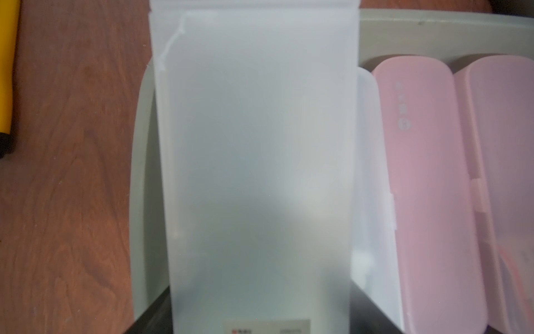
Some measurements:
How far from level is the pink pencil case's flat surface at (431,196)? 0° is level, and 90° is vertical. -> 3 deg
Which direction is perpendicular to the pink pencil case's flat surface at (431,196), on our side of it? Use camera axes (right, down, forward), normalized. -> [0.05, -0.09, -0.99]
